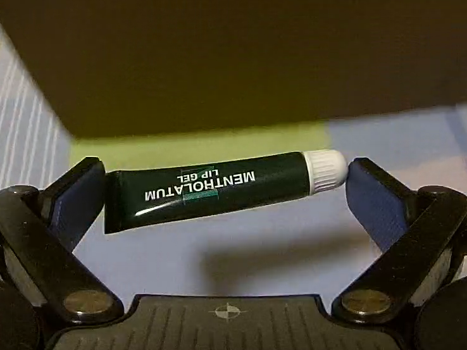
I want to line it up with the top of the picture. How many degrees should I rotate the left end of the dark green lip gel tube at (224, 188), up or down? Turn it 10 degrees up
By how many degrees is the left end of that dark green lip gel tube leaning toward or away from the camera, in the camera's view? 5 degrees toward
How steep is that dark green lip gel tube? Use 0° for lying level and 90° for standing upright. 7 degrees
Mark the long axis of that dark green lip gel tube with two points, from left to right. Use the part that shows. (101, 205) and (346, 164)
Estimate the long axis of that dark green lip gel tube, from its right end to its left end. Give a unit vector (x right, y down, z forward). [-0.98, 0.17, -0.11]
